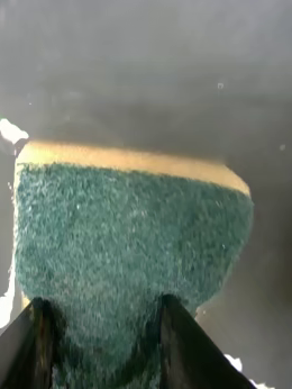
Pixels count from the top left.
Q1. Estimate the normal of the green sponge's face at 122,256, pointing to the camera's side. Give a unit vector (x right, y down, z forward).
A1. (0.10, 0.20, -0.98)

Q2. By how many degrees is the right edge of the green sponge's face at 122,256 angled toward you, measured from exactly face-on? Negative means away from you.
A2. -2

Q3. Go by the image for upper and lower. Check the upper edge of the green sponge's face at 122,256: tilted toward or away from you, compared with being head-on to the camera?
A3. Toward me

